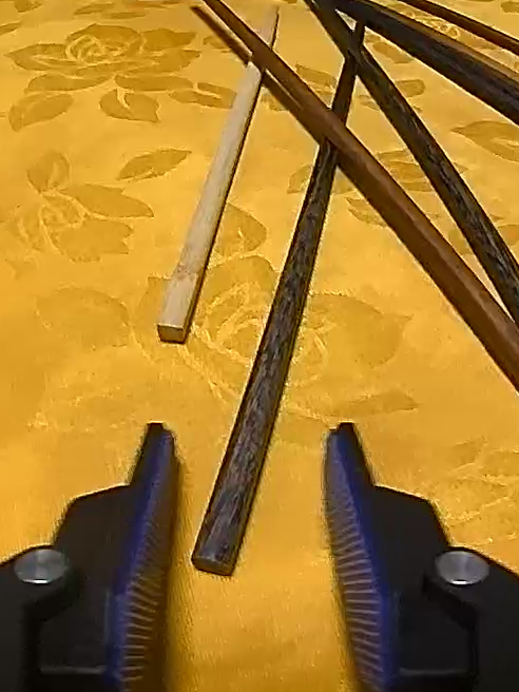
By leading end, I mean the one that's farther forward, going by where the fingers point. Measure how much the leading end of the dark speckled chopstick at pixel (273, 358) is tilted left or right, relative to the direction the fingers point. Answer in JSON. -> {"direction": "right", "degrees": 16}
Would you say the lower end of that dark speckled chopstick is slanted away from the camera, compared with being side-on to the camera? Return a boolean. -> false
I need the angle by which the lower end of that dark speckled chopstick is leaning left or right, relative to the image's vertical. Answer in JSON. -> {"direction": "left", "degrees": 16}
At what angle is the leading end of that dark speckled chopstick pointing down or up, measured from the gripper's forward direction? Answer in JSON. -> {"direction": "up", "degrees": 30}
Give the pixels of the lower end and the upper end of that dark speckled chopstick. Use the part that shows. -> (210, 573) and (332, 142)
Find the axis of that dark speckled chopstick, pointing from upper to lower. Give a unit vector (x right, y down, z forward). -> [-0.23, 0.75, -0.62]
